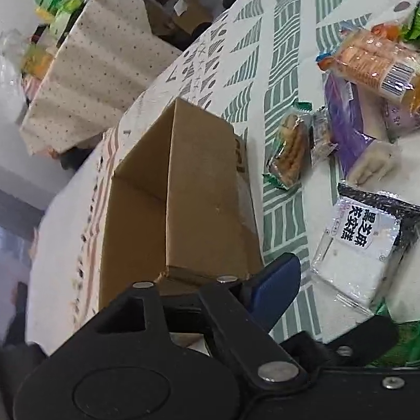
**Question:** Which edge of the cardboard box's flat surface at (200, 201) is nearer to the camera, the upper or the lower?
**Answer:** Lower.

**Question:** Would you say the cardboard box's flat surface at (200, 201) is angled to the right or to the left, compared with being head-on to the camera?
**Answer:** Right.

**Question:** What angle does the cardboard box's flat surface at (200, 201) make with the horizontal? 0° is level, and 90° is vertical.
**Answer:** 89 deg.

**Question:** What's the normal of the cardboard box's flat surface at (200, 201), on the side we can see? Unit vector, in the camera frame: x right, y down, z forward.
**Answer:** [0.55, -0.52, -0.65]

